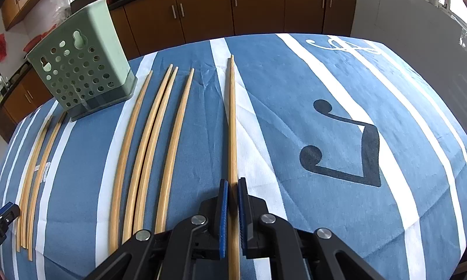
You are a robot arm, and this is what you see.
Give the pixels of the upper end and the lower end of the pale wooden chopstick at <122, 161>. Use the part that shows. <151, 70> and <113, 255>
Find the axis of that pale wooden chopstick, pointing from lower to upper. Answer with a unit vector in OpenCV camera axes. (-0.14, -0.79, 0.60)
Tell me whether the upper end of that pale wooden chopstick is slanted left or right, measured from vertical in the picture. right
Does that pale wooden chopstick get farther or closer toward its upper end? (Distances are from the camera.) farther
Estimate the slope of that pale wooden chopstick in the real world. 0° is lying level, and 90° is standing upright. 0 deg
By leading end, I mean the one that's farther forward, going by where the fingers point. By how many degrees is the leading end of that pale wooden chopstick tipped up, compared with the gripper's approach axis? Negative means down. 37
